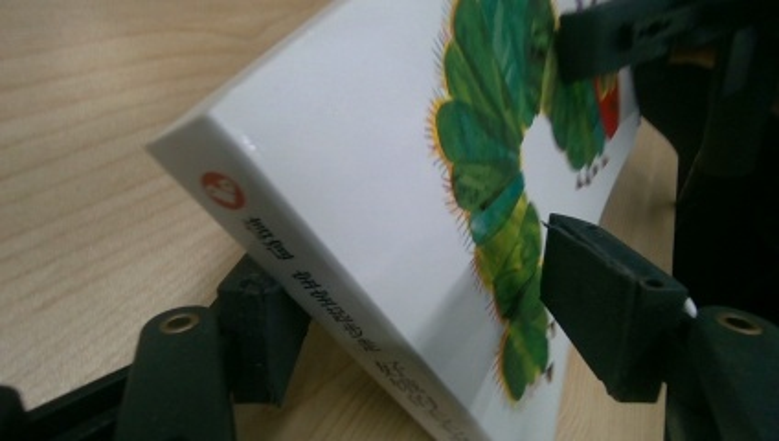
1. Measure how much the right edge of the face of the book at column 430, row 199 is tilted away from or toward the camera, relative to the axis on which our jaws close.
Away by 43 degrees.
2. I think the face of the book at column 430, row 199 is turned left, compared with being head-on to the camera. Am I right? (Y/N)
N
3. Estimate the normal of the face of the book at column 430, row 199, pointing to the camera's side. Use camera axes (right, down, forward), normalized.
[0.69, -0.06, -0.73]
